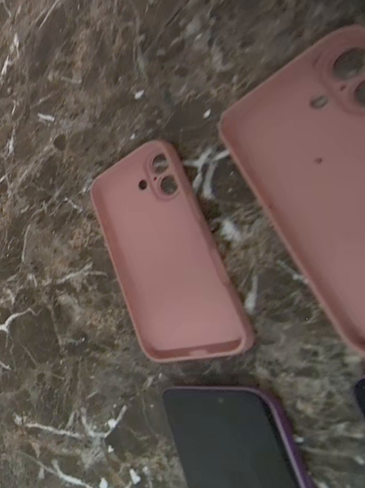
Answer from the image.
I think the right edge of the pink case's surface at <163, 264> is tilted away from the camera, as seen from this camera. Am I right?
No
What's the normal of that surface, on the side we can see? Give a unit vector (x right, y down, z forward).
x=-0.58, y=0.04, z=-0.81
